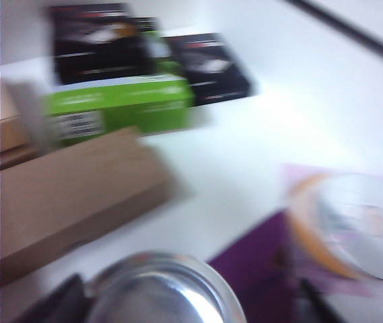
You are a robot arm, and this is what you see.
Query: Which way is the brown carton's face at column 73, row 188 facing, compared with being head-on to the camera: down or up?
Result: Up.
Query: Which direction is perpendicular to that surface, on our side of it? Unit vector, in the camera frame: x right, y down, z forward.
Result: x=0.11, y=-0.63, z=-0.77
